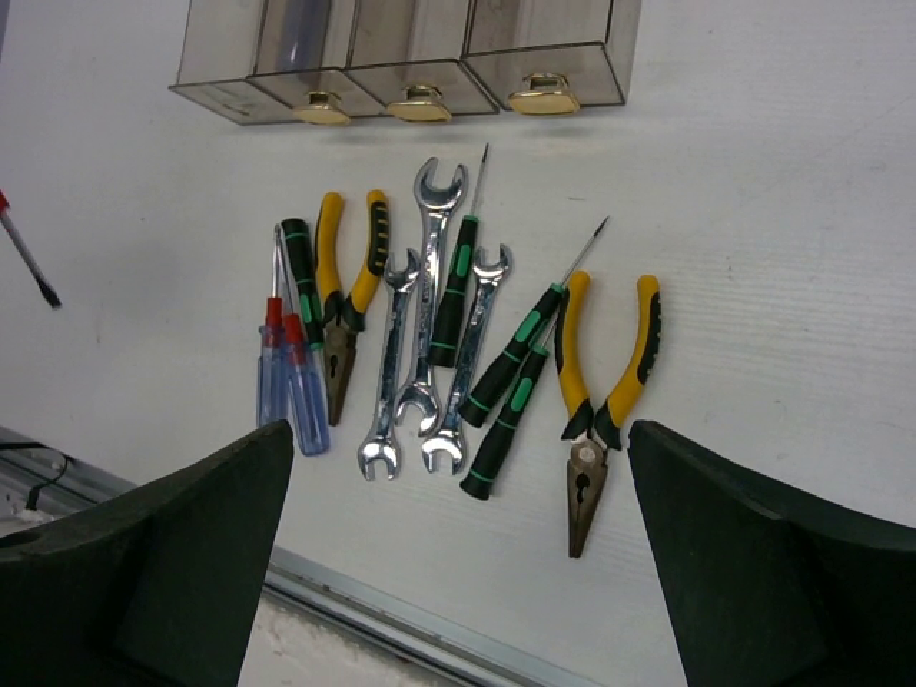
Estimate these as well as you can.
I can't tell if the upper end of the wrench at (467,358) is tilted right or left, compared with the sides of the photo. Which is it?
Right
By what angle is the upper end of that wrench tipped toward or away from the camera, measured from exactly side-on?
Toward the camera by 4 degrees
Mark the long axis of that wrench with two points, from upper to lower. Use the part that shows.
(497,243) and (437,473)
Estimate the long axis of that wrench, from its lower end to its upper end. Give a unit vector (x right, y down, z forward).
[0.25, -0.97, -0.05]
